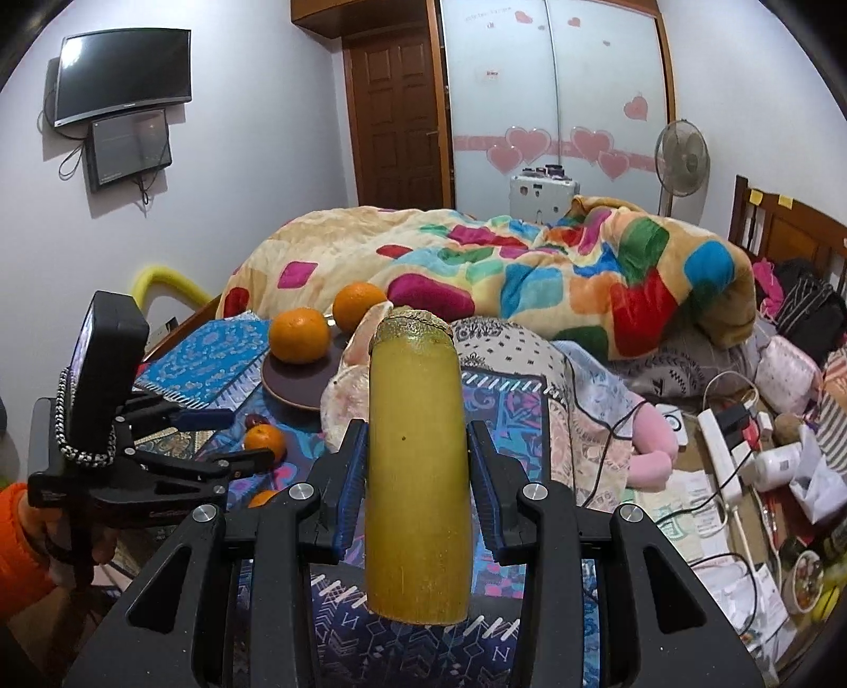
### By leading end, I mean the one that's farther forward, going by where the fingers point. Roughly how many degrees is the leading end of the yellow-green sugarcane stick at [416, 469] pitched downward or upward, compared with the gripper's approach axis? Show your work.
Ends: upper [414, 310]; lower [419, 625]
Axis, lower to upper (right, down, forward): [-0.03, -0.86, 0.52]
Fingers: [-0.03, -0.23, 0.97]
Result: 45° upward.

